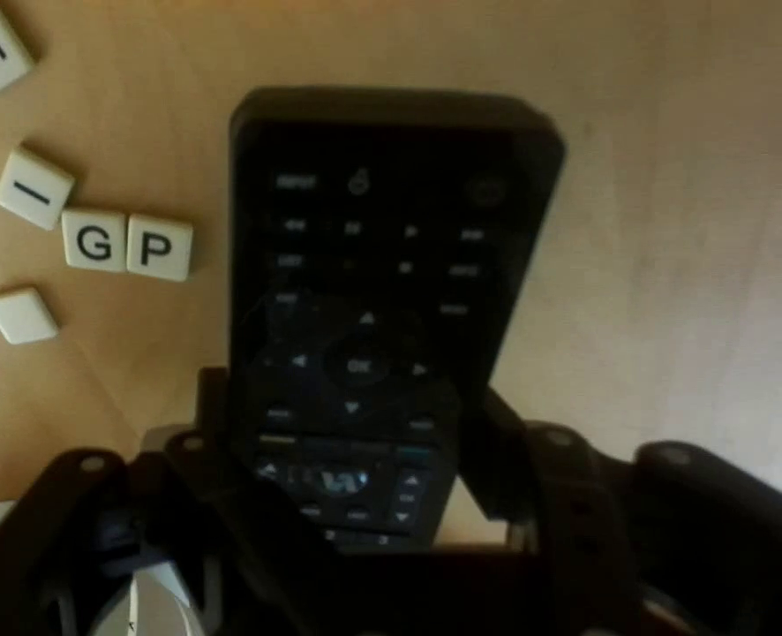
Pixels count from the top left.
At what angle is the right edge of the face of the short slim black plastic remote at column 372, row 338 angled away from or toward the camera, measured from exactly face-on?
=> 6° away.
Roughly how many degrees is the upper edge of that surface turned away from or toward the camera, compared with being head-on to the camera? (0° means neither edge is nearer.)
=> 32° toward.
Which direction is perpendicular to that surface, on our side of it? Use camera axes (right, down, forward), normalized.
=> (0.12, 0.50, -0.86)
